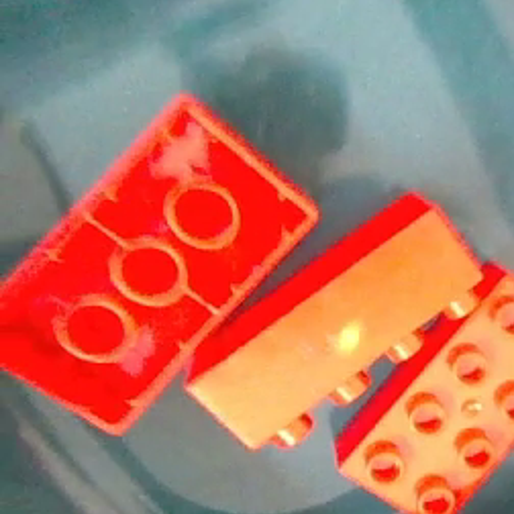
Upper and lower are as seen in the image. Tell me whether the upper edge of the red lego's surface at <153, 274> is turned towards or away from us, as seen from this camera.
Towards
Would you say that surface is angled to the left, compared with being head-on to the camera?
Yes
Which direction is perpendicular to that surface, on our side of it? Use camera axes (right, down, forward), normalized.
(-0.07, 0.14, -0.99)
